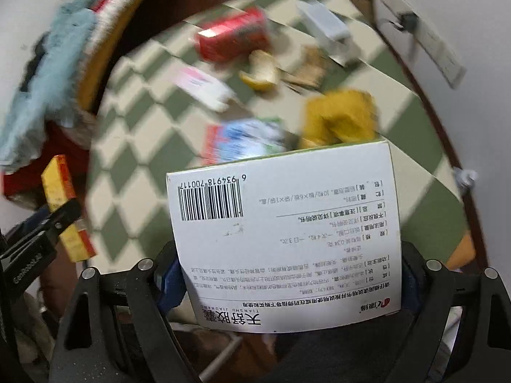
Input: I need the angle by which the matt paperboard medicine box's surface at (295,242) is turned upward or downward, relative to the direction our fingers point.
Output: upward by 21°
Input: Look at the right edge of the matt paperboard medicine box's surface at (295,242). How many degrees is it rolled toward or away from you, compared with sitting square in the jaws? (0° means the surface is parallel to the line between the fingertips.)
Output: toward me by 4°
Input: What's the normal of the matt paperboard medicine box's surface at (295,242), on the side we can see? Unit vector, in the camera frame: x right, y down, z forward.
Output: x=-0.22, y=0.04, z=-0.98
